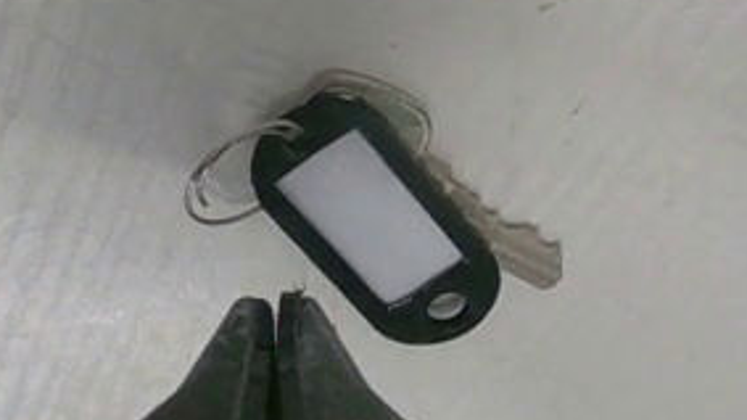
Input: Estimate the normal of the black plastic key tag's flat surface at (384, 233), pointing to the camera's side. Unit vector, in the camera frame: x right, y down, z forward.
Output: x=0.16, y=0.56, z=-0.82
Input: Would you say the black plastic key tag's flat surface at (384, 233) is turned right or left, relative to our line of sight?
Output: Right.
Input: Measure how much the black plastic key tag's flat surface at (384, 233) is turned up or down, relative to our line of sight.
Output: 36° down.
